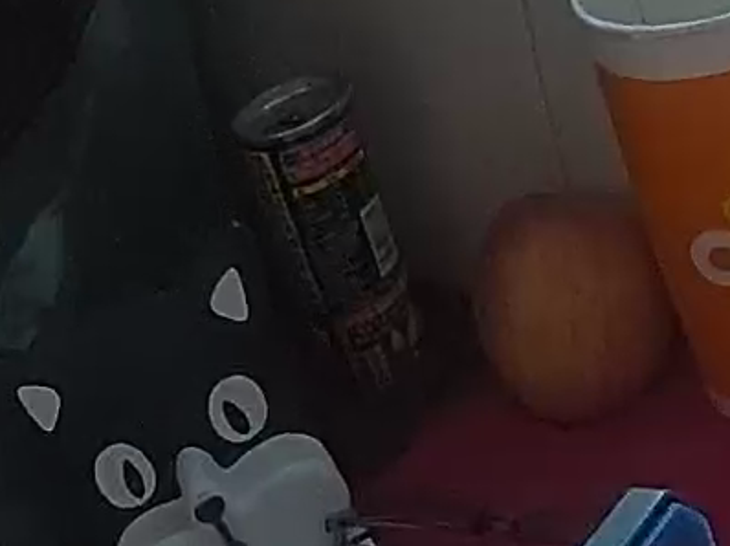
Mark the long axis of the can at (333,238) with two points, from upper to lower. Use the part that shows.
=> (280,83) and (396,390)
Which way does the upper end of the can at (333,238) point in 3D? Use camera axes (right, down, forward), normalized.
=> [-0.36, -0.84, -0.40]
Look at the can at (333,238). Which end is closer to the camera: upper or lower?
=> The upper end.
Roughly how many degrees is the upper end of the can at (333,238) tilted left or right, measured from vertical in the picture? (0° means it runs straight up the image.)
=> 21° left.
